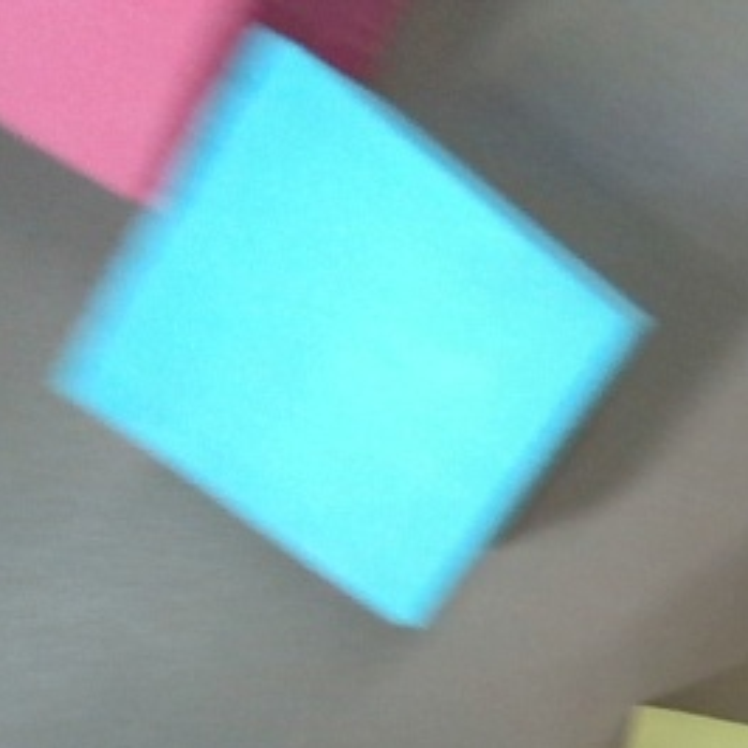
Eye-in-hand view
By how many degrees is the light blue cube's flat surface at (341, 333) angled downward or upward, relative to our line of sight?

2 deg downward

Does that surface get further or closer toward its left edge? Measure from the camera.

further

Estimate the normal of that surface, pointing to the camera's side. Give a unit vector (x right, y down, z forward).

[-0.27, 0.06, -0.96]

